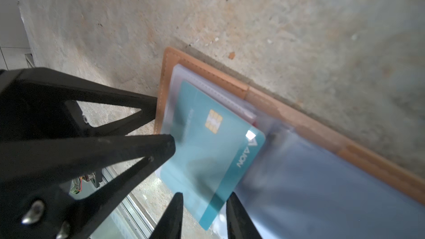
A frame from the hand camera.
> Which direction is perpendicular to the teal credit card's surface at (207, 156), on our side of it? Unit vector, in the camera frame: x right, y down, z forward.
x=-0.53, y=0.26, z=-0.81
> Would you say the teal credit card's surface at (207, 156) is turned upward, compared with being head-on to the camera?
No
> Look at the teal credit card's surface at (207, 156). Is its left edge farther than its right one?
Yes
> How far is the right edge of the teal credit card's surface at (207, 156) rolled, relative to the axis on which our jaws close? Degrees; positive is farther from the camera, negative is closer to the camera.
-36
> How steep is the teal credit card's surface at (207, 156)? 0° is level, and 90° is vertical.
2°
